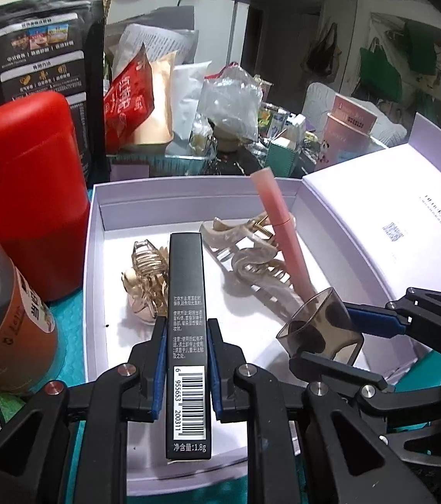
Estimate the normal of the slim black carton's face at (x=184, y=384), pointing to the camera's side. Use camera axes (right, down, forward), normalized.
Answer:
[0.10, -0.59, -0.80]
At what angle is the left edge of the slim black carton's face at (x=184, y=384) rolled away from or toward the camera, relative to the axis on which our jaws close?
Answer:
2 deg away from the camera.
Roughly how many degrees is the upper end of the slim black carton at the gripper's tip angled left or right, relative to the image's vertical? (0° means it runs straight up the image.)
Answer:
0 deg.
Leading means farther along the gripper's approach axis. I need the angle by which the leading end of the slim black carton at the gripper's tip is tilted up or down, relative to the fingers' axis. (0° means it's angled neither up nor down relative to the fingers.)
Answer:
41 deg up.
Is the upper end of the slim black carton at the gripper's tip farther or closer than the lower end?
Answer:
Farther.
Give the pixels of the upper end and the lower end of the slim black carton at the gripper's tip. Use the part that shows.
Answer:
(x=185, y=232) and (x=187, y=460)
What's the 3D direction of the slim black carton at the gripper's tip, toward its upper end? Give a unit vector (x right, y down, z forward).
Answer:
[-0.09, -0.81, 0.58]
